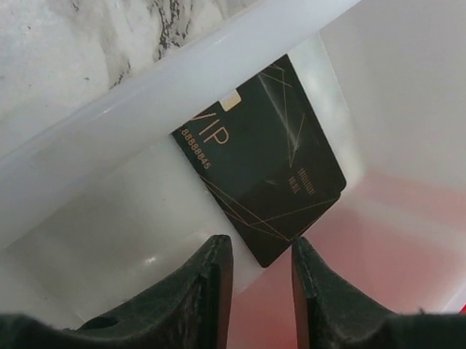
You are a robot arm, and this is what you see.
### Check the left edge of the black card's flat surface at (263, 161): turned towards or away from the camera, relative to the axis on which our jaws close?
towards the camera

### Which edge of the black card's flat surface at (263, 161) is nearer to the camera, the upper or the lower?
the upper edge

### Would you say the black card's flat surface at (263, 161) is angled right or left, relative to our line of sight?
right

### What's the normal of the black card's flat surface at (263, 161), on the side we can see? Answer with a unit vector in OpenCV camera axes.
[0.46, 0.18, -0.87]

